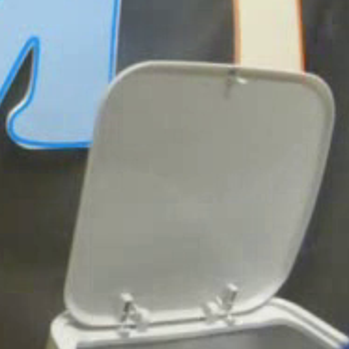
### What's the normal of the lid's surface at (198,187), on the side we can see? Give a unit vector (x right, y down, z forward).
(0.50, 0.26, -0.83)

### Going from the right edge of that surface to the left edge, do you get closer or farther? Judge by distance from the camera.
Closer

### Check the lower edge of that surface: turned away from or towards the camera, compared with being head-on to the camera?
Away

